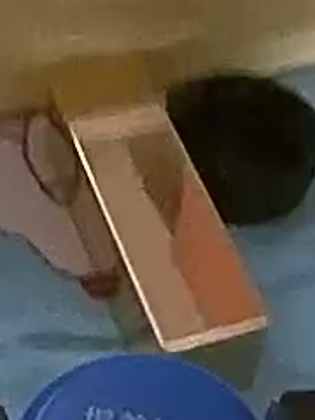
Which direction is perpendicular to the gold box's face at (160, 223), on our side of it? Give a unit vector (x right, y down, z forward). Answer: x=0.09, y=-0.64, z=-0.76
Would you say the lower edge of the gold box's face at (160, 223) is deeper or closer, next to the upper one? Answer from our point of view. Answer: Closer
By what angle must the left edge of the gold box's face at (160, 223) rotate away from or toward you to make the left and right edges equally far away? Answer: Turn it 7 deg away from me
